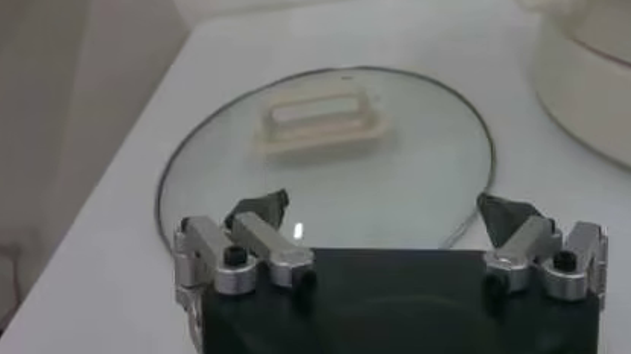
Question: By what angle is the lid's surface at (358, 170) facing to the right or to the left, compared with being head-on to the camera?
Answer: Left by 10°

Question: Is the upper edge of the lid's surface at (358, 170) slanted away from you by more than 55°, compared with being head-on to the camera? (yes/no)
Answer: No

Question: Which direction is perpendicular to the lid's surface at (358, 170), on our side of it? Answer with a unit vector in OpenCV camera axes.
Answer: (-0.17, -0.71, -0.68)

